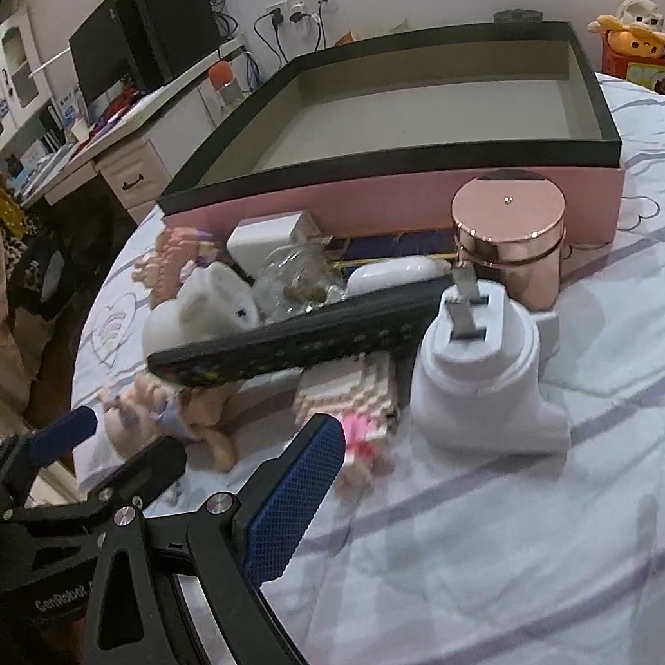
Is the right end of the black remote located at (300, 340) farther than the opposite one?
no

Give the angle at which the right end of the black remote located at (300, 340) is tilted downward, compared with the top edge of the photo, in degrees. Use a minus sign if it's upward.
-14

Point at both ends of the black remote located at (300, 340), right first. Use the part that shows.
(457, 302) and (149, 380)

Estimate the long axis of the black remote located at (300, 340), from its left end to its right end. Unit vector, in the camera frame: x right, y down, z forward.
(0.94, -0.23, -0.25)

